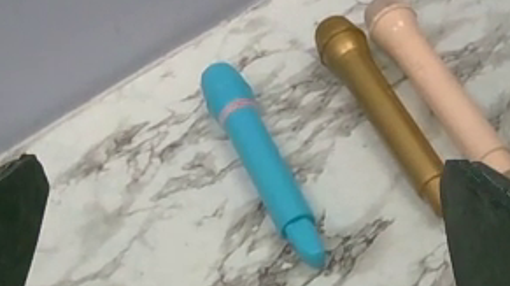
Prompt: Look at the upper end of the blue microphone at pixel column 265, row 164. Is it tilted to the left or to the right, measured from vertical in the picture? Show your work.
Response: Ends: upper column 211, row 64; lower column 320, row 267
Result: Left.

